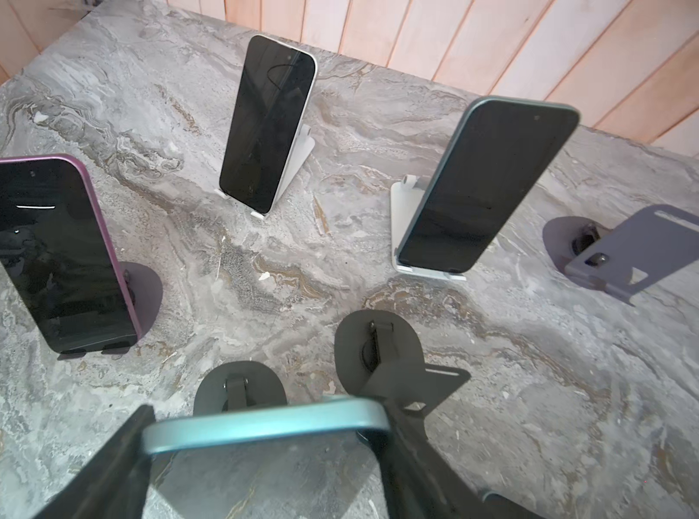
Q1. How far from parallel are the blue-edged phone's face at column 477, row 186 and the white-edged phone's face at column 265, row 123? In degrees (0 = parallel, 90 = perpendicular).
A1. 23 degrees

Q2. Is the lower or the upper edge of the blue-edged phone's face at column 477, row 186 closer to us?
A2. upper

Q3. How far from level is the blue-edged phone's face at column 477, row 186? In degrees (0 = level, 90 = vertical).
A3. 69 degrees

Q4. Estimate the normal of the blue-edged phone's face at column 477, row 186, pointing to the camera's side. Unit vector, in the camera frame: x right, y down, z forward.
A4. (0.04, 0.68, -0.73)

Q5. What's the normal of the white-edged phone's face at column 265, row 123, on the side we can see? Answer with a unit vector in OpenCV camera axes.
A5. (-0.19, 0.41, -0.89)

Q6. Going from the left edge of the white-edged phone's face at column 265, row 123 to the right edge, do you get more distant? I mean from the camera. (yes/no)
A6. no

